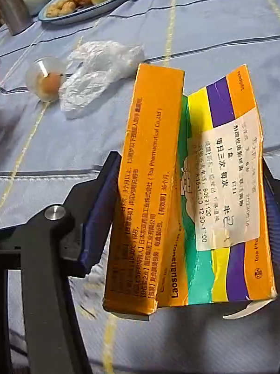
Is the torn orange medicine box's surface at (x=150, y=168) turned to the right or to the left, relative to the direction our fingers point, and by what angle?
Right by 6°.

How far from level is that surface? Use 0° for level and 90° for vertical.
28°.

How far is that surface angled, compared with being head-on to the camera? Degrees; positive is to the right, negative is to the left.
-3

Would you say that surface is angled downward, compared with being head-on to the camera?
No.

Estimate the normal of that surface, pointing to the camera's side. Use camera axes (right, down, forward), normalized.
[-0.08, -0.17, -0.98]

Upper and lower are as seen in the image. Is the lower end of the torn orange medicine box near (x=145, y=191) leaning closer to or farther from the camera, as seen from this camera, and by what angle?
Closer by 11°.

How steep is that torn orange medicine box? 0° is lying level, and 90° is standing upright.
20°.

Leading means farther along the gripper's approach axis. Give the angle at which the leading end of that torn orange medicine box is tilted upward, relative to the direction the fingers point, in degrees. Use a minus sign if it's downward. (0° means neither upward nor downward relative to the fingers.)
45

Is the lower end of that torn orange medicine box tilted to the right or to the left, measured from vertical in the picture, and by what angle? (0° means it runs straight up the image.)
Left by 5°.

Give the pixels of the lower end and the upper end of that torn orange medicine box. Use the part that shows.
(x=136, y=315) and (x=159, y=66)

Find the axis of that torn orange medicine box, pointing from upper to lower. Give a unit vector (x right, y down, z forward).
[-0.11, 0.98, -0.16]

